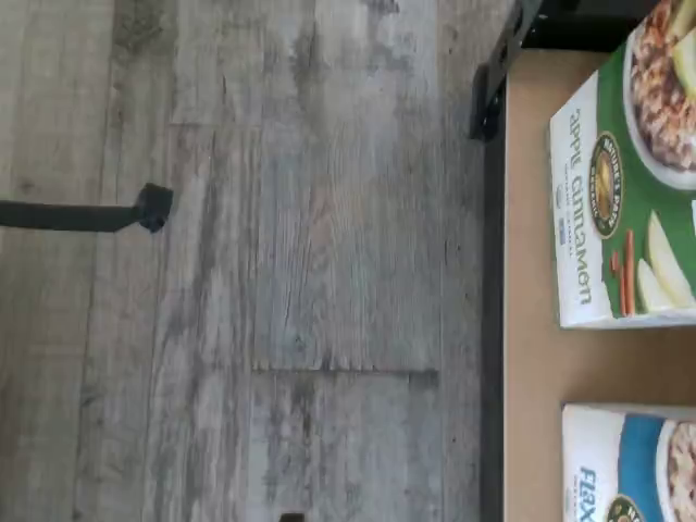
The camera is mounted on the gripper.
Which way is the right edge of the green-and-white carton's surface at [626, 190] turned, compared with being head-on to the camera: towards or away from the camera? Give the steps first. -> Normal (right, down, forward): (-1.00, 0.01, -0.03)
Result: Towards.
